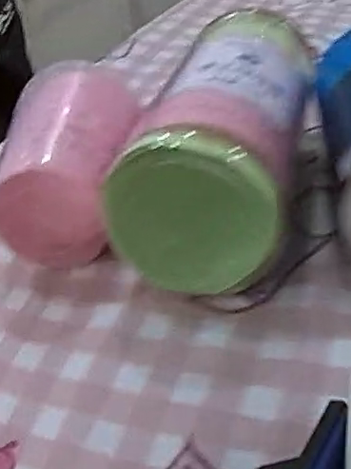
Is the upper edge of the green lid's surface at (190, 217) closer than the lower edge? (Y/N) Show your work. Normal (right, down, forward): [-0.25, 0.58, -0.77]
Result: Y
